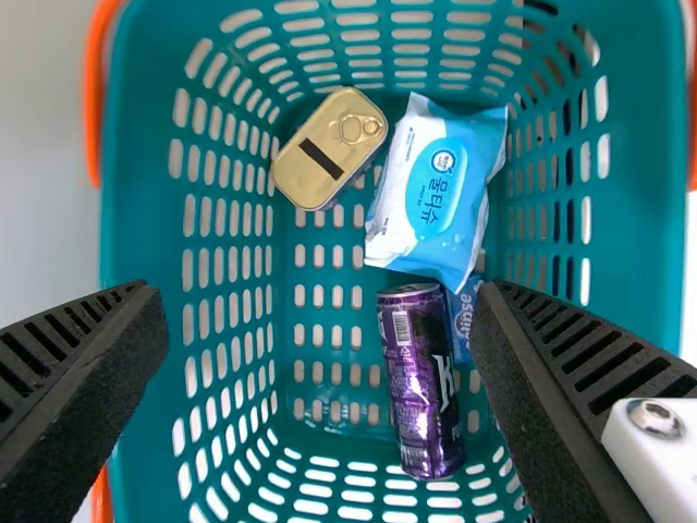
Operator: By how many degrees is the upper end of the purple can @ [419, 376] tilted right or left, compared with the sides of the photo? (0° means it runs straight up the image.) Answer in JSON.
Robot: {"direction": "left", "degrees": 7}
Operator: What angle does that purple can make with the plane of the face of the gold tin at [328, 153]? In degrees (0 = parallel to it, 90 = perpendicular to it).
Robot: 1 deg
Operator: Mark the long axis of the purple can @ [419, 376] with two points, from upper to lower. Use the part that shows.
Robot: [408, 285] and [432, 479]
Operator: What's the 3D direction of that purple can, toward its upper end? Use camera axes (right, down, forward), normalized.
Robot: [-0.13, -0.99, -0.05]
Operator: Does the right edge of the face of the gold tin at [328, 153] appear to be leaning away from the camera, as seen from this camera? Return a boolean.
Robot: False
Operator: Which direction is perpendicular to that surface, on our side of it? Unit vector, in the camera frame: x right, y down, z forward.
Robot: [-0.11, 0.04, -0.99]
